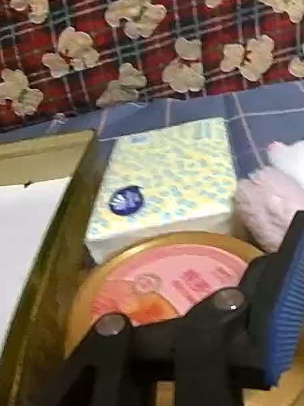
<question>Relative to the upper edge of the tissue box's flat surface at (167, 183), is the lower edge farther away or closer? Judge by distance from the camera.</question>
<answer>Closer.</answer>
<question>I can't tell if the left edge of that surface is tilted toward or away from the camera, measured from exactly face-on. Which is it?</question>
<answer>Away.</answer>
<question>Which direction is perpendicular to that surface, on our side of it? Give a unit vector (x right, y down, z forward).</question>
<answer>(-0.27, -0.80, -0.54)</answer>
